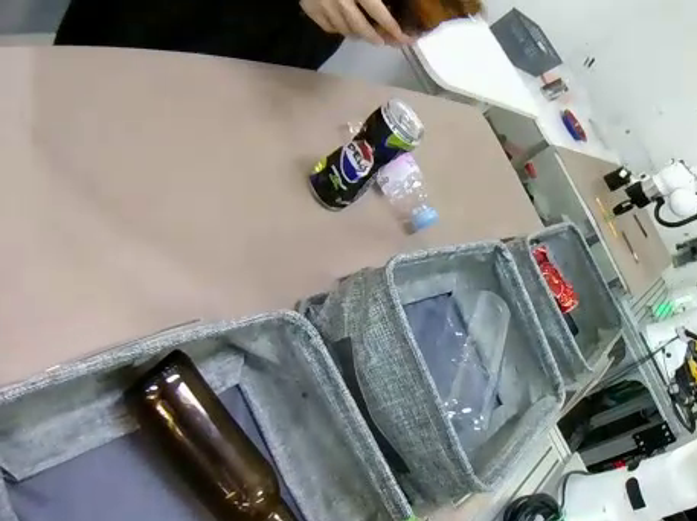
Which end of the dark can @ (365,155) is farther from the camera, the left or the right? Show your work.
Ends: left (319,201); right (413,111)
Axis, right to left (right, down, forward): [-0.60, 0.53, 0.60]
Result: The left end.
